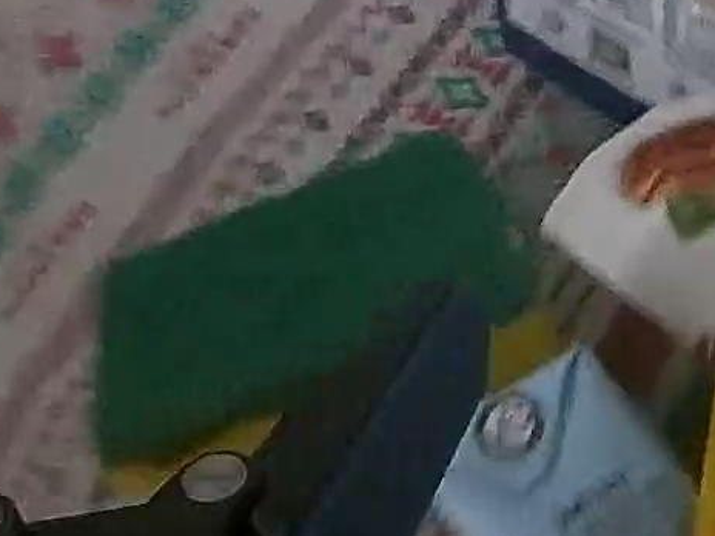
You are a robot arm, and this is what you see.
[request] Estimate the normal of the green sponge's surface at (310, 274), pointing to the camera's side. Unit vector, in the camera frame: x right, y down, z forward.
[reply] (-0.25, -0.68, -0.69)
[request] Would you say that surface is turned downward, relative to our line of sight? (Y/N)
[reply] N
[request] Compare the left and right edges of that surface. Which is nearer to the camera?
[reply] the right edge
